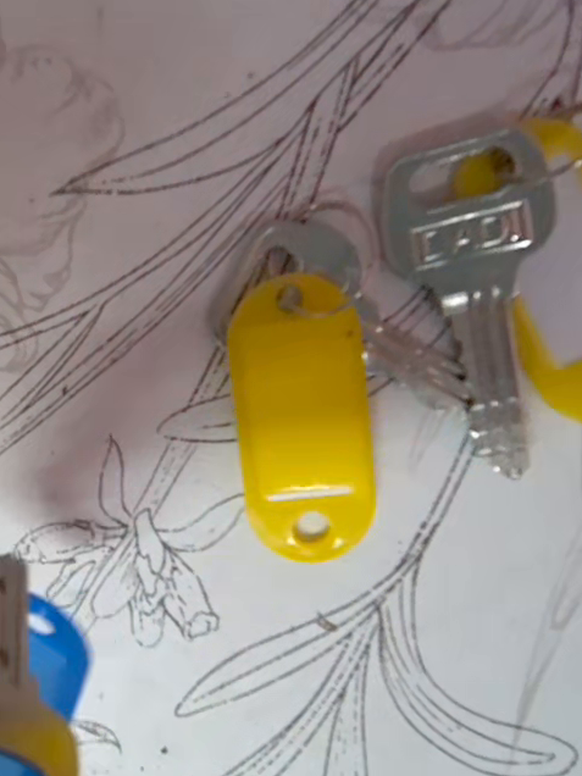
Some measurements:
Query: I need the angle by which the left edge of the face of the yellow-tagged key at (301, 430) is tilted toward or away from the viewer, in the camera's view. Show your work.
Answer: Normal (right, down, forward): x=0.10, y=0.23, z=-0.97
Result: Toward by 7°.
